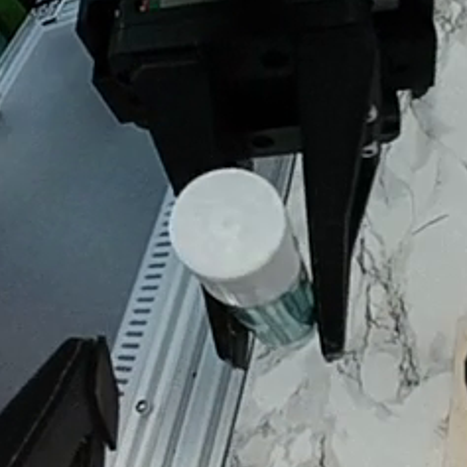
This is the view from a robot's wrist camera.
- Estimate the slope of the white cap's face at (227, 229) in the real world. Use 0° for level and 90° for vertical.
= 36 degrees
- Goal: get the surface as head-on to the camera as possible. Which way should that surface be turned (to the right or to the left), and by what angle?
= turn it 7 degrees right
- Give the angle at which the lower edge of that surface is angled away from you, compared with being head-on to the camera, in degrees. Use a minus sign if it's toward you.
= -8
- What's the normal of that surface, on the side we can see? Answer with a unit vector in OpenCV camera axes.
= [-0.11, -0.13, -0.99]
